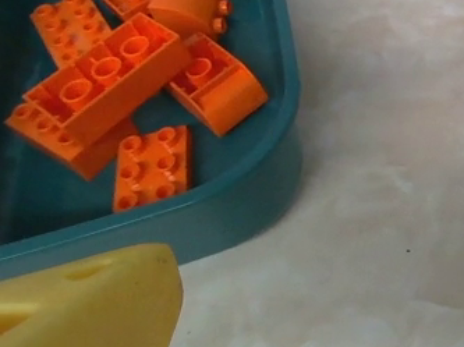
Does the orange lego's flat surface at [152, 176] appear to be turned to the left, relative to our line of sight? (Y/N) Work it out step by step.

Normal (right, down, forward): x=-0.27, y=-0.52, z=-0.81
Result: Y

